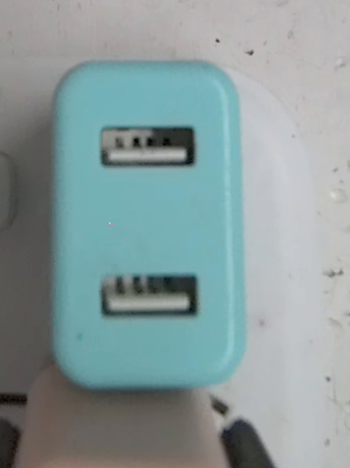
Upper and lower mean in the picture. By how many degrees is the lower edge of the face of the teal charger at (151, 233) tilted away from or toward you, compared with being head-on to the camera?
away by 6 deg

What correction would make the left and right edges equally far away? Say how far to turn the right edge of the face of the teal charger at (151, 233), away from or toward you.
turn it toward me by 3 deg

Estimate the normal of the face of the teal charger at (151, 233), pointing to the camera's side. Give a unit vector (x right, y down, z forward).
(0.08, 0.11, -0.99)

